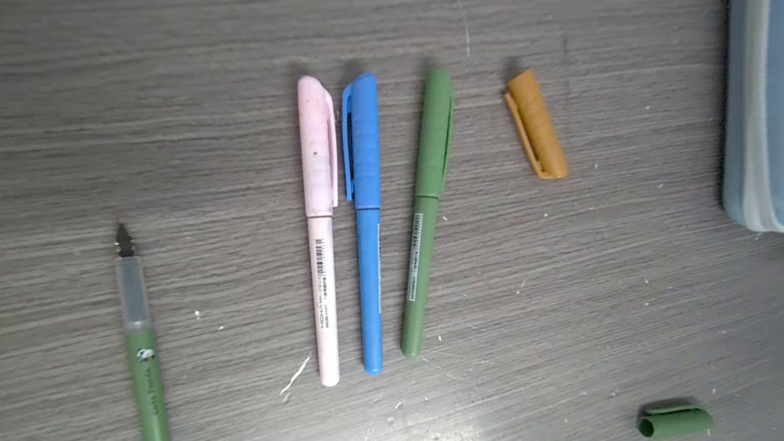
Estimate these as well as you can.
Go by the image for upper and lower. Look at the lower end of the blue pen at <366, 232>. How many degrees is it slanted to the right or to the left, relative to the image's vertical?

To the right by 3°

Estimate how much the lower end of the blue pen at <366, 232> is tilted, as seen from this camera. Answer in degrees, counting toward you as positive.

0

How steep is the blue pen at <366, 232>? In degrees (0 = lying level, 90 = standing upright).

1°

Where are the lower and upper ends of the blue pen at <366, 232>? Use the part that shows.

<375, 374> and <358, 74>

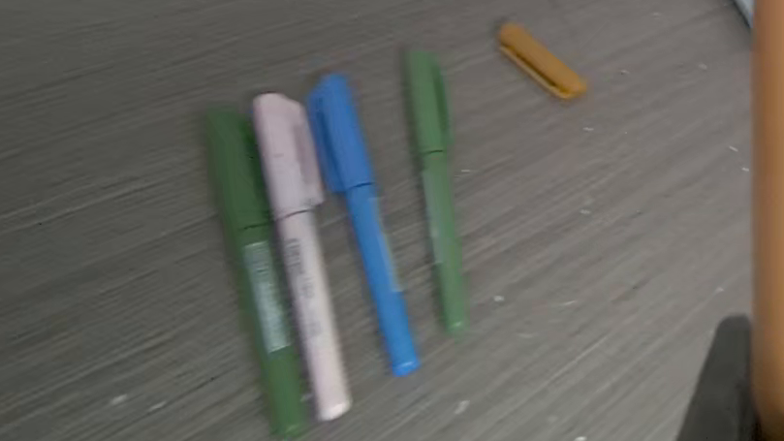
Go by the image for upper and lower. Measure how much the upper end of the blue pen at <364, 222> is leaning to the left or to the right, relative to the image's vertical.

To the left by 17°

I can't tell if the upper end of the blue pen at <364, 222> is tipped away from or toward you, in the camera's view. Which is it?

Away from me

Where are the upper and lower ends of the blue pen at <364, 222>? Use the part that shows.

<321, 76> and <410, 372>

